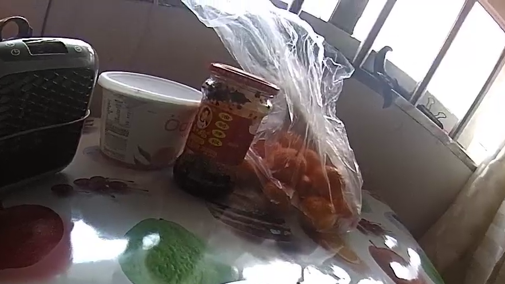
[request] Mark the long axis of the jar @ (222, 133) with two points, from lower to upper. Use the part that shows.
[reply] (197, 195) and (248, 72)
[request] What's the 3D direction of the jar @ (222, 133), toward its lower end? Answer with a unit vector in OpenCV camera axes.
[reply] (-0.40, 0.88, 0.26)
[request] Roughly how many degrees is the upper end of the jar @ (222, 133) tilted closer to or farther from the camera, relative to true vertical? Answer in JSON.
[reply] {"direction": "none", "degrees": 0}
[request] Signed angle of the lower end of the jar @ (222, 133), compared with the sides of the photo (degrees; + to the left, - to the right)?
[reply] 22
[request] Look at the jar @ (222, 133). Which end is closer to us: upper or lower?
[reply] Upper.
